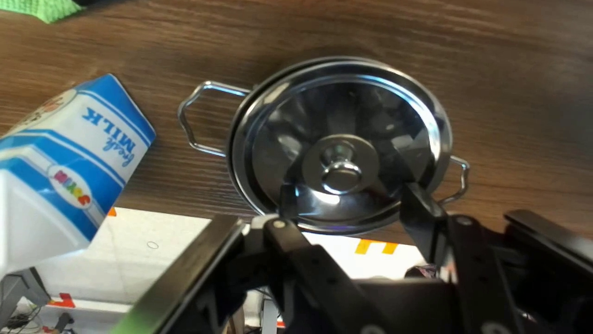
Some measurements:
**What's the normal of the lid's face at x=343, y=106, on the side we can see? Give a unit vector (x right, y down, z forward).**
[0.02, 0.58, -0.82]

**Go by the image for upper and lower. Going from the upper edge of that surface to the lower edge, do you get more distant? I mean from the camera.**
Yes

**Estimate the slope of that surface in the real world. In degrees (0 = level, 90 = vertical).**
3 deg

